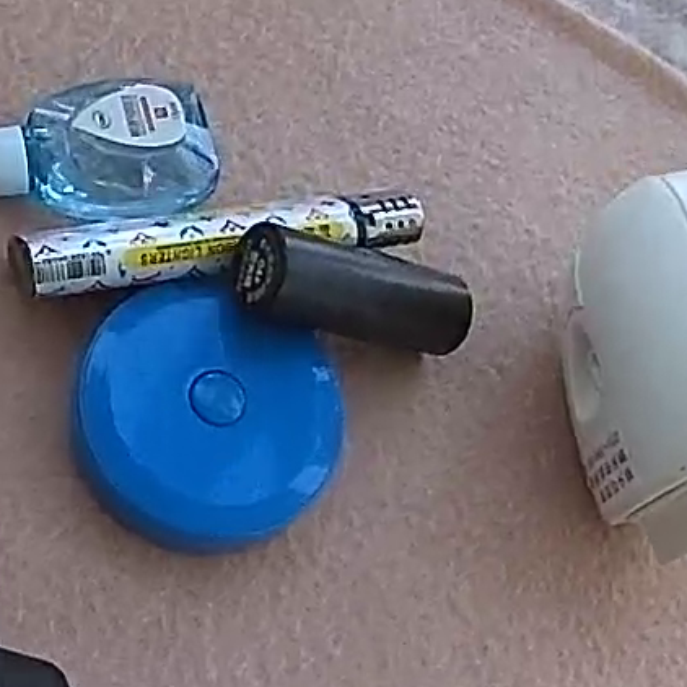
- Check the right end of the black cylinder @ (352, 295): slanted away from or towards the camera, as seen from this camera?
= Away from the camera.
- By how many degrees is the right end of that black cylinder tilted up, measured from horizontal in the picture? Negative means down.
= -13
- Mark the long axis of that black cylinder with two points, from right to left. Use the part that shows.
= (472, 324) and (230, 267)
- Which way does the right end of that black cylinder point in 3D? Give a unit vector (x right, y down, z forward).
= x=0.74, y=0.14, z=0.66
